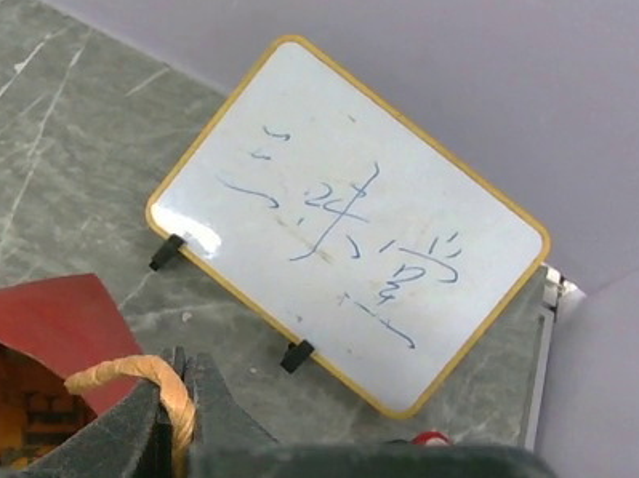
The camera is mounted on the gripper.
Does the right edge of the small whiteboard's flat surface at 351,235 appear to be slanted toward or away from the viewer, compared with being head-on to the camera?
Away
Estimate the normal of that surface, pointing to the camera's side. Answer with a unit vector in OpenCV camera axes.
x=0.11, y=-0.04, z=-0.99
